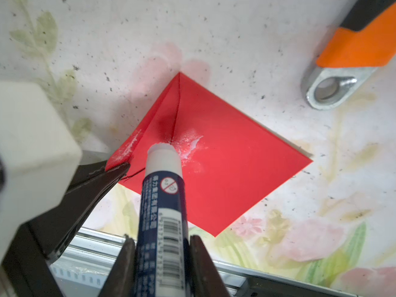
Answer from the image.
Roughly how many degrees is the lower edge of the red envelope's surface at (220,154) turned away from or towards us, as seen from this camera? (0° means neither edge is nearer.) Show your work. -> Normal (right, down, forward): (0.01, 0.59, -0.81)
Result: 38° away
